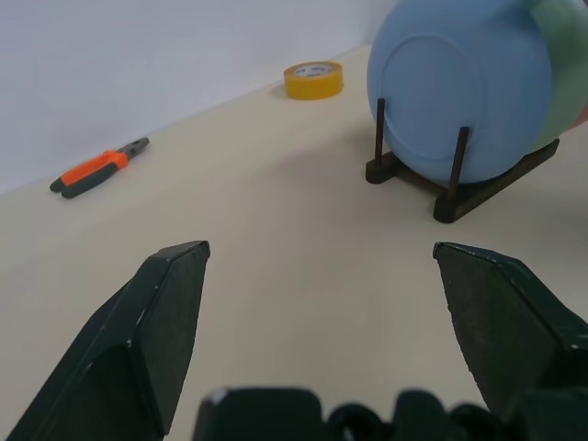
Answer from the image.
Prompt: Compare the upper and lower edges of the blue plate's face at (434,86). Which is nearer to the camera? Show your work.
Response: Normal (right, down, forward): [-0.78, 0.44, -0.45]
Result: upper

